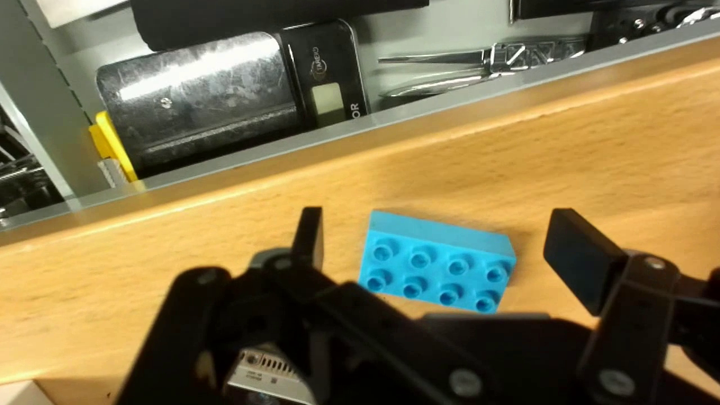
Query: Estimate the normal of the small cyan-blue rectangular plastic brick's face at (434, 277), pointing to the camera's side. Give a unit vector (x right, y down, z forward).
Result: [-0.11, 0.41, -0.91]
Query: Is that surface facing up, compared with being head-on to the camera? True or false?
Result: false
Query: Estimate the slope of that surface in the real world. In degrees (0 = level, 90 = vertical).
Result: 4 degrees
